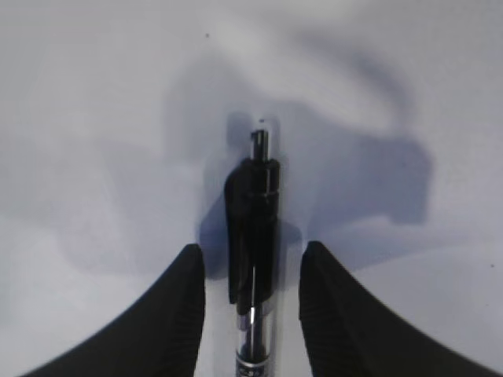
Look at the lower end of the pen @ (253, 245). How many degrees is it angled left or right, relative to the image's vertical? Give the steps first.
Ends: lower (252, 376); upper (253, 129)
Result: 0 degrees
